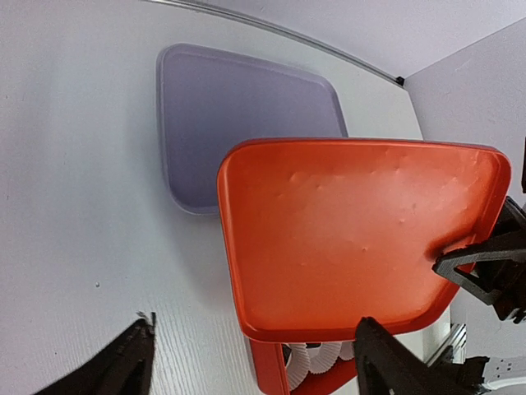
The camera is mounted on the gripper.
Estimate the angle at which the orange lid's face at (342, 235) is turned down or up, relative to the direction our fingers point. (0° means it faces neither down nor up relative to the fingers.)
7 degrees down

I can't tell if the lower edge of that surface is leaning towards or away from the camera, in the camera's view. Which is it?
away

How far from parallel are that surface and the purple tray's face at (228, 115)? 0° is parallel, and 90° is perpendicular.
57 degrees

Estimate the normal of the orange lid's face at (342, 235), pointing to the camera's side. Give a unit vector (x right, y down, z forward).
(-0.05, 0.54, -0.84)

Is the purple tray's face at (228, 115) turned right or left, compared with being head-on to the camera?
right

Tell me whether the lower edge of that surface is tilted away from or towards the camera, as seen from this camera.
towards

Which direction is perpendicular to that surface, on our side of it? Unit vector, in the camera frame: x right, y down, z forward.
(0.55, -0.20, -0.81)

